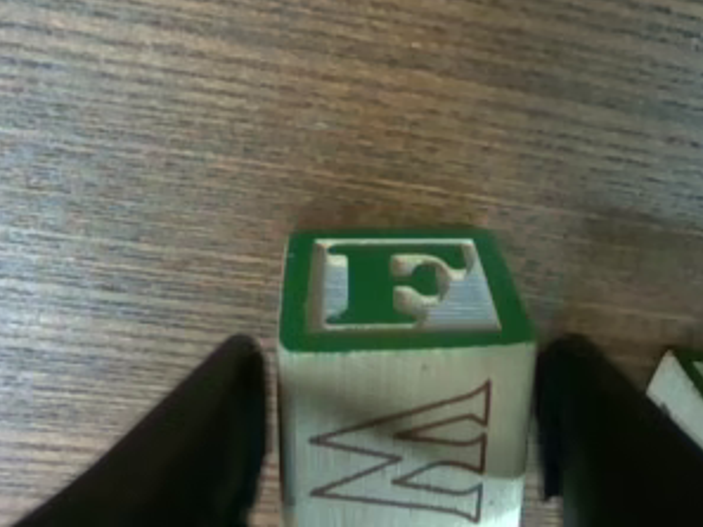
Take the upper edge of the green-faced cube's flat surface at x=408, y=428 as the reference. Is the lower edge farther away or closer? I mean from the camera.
Farther away
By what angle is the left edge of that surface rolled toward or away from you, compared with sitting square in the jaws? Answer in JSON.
{"direction": "toward", "degrees": 6}
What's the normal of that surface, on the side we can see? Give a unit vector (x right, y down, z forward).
x=0.03, y=0.44, z=-0.90
